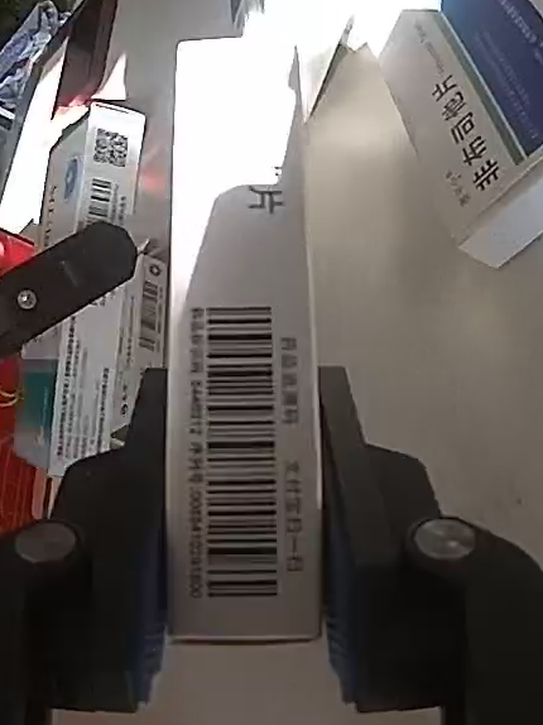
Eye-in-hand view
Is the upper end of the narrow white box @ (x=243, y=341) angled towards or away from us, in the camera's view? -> away from us
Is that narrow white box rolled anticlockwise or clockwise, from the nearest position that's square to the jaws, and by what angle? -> 2 degrees anticlockwise
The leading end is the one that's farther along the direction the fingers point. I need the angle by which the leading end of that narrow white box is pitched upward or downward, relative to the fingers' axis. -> 47 degrees upward
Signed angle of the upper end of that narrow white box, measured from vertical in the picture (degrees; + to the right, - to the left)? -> -2
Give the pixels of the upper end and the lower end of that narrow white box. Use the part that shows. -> (x=234, y=38) and (x=253, y=641)
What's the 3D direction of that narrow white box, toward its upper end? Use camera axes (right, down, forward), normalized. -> [-0.04, -0.96, 0.26]
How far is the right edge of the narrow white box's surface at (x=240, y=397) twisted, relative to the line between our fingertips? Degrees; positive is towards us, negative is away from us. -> 2
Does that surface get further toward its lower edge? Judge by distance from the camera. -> no
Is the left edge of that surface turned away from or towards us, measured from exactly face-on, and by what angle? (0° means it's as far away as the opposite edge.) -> 2 degrees away from us
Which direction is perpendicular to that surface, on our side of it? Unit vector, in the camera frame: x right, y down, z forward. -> [0.00, -0.26, -0.97]
